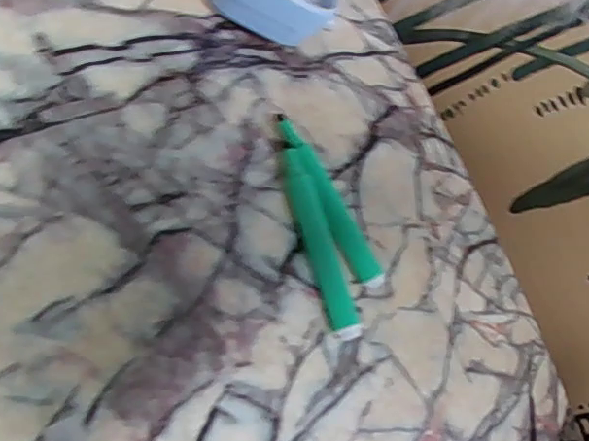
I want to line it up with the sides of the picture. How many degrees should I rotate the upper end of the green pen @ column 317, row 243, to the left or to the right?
Turn it 19° right
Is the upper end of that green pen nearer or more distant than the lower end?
More distant
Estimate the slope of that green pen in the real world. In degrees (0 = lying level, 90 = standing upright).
1°
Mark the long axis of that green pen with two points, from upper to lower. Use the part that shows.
column 285, row 148 and column 351, row 339
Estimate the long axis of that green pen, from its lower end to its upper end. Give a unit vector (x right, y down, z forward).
[-0.32, -0.91, 0.26]
